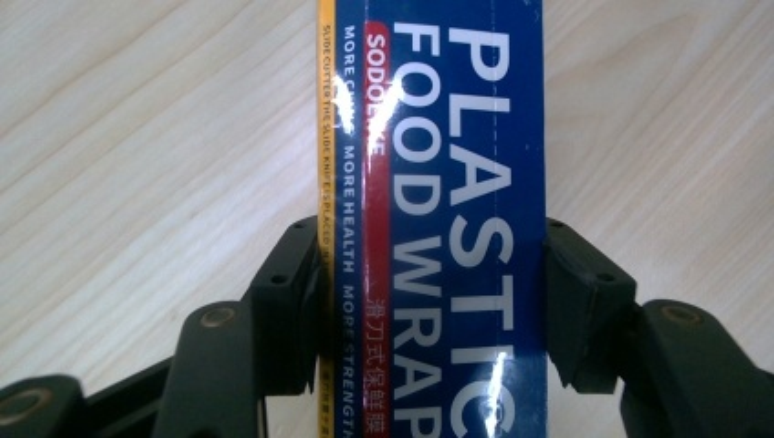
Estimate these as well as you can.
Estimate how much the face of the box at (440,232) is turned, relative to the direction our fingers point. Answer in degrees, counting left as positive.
-7

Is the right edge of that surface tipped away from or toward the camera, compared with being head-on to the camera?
Away from the camera.

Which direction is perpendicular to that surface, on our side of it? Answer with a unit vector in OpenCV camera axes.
x=0.11, y=-0.07, z=-0.99

